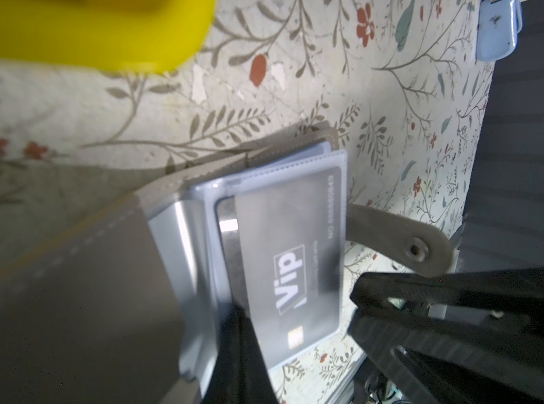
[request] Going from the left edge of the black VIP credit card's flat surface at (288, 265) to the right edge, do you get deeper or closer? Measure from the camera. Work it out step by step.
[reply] Normal (right, down, forward): x=0.46, y=0.26, z=-0.85
Result: deeper
